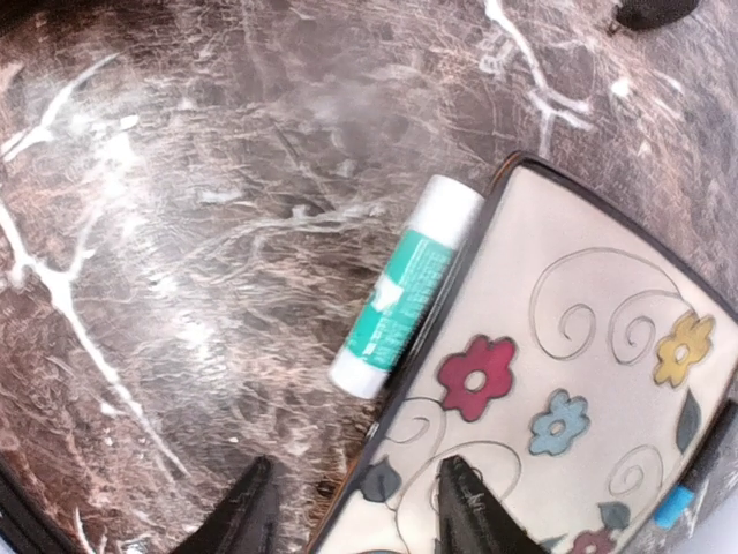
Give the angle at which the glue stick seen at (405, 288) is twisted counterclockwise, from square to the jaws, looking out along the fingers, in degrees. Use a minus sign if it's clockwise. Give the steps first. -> Ends: upper (457, 181); lower (351, 394)
Axis, lower to upper (right, down, forward): x=0.44, y=-0.89, z=-0.12
Fingers: x=-0.02, y=-0.43, z=0.90
Result: -27
